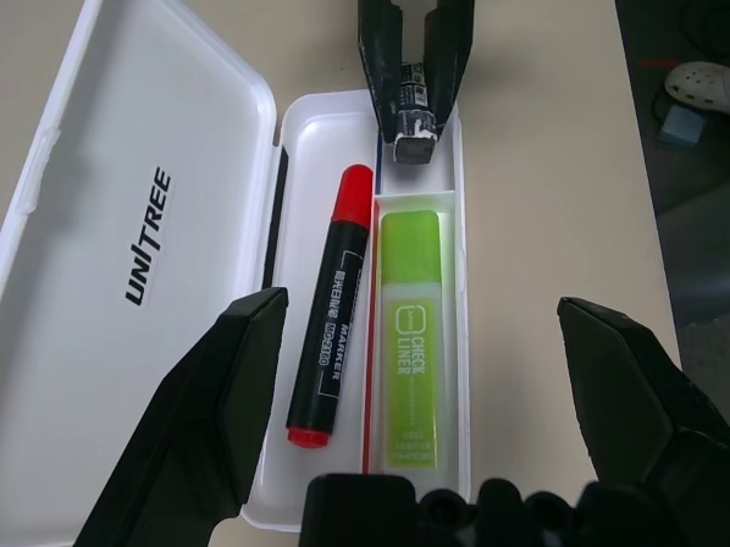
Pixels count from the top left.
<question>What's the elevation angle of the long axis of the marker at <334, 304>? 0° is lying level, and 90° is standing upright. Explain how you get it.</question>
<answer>Ends: upper <362, 165>; lower <305, 447>
Axis, lower to upper (right, down, forward): [0.17, -0.91, 0.38]
Up: [-0.21, -0.41, -0.89]
Result: 0°</answer>
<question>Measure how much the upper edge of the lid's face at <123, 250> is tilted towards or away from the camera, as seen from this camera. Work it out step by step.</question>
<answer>Normal (right, down, forward): [0.84, -0.16, -0.52]
Result: Away from the camera by 13°</answer>
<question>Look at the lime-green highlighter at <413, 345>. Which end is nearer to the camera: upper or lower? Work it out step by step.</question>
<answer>Ends: lower <414, 487>; upper <411, 211>
Axis, upper to lower (right, down, forward): [-0.02, 0.92, -0.39]
Result: The lower end</answer>
